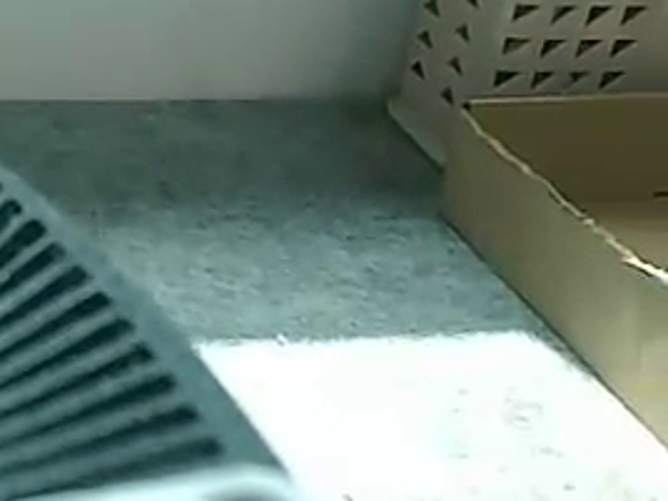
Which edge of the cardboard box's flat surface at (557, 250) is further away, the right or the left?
The left edge.
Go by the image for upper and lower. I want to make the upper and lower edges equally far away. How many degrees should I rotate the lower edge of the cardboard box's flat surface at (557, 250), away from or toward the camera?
Turn it 7° toward the camera.
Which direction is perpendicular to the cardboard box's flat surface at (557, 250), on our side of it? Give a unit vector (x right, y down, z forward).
[-0.85, 0.07, -0.53]
